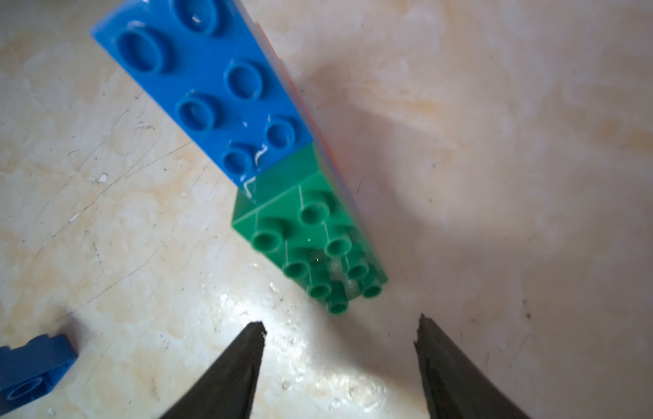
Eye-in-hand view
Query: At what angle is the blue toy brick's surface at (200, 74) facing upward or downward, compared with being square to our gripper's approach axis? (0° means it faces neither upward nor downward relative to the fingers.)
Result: 10° down
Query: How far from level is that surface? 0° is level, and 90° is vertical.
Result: 49°
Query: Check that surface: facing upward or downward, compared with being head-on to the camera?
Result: down
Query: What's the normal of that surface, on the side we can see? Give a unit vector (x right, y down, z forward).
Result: [0.20, 0.59, -0.79]
